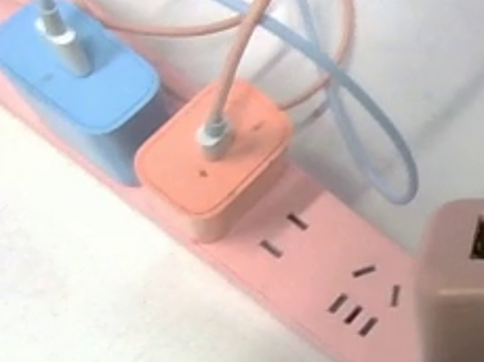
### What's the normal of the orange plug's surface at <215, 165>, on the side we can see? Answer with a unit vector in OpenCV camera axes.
(0.03, -0.22, -0.97)

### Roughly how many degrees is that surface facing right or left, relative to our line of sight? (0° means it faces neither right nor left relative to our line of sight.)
right by 1°

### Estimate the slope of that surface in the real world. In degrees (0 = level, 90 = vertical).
9°

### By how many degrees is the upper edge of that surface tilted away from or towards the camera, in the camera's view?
away by 14°

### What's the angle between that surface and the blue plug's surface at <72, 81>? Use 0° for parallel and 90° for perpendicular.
9°

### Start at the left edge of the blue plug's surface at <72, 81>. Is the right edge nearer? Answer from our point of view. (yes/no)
yes

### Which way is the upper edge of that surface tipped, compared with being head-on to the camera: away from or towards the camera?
away

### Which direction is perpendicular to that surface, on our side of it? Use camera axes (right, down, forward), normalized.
(-0.09, -0.32, -0.94)

